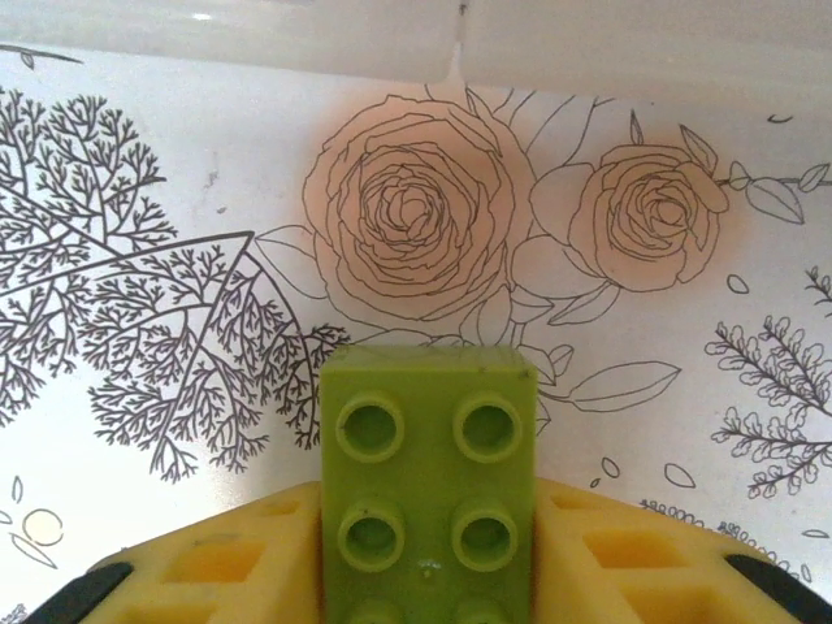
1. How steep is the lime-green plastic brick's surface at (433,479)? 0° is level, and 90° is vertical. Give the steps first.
Normal (right, down, forward): x=-0.01, y=0.10, z=-0.99
Up: x=0.00, y=0.10, z=-0.99
Result: 1°
